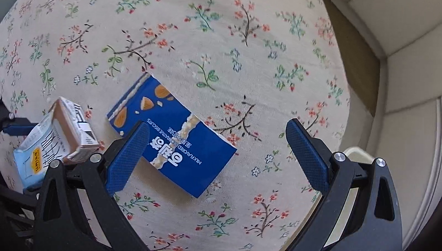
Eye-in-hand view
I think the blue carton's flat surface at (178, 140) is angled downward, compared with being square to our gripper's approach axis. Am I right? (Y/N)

N

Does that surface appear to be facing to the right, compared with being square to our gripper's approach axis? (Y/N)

Y

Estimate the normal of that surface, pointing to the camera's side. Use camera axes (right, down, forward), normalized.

x=0.24, y=-0.03, z=-0.97

